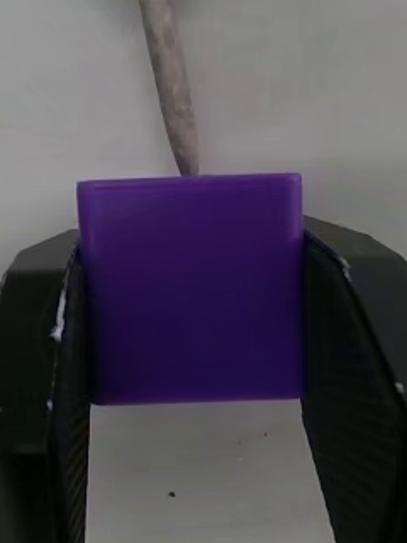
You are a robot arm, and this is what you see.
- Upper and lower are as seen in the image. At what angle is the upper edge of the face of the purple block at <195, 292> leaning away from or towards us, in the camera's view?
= towards us by 6°
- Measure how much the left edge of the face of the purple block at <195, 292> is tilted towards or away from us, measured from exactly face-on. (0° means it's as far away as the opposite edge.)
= towards us by 6°
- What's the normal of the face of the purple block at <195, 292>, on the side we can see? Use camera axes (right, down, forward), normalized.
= (0.11, 0.08, -0.99)
